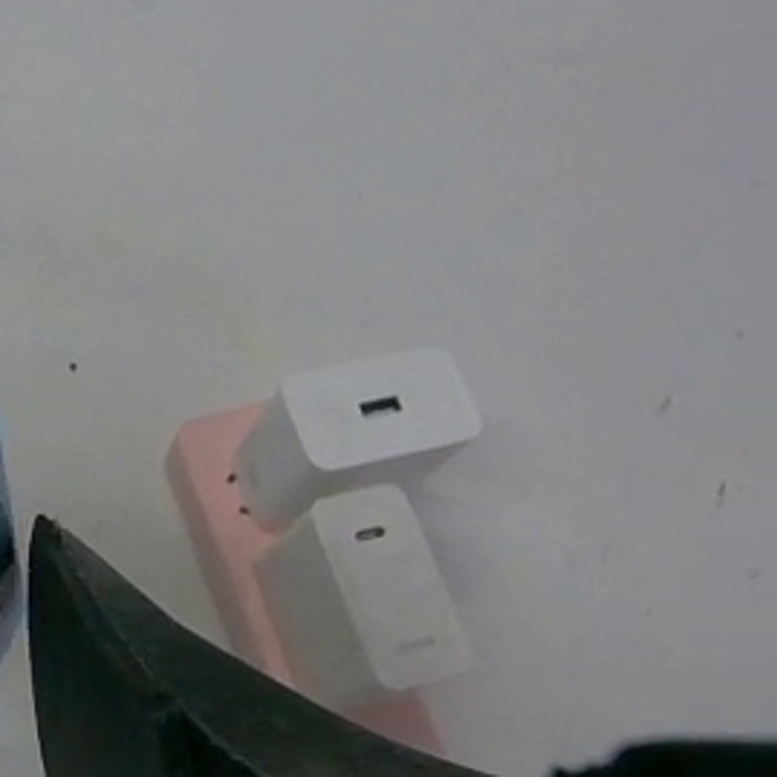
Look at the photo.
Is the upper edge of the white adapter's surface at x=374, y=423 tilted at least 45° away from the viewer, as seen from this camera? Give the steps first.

Normal (right, down, forward): [0.36, -0.43, -0.83]
Result: Nope

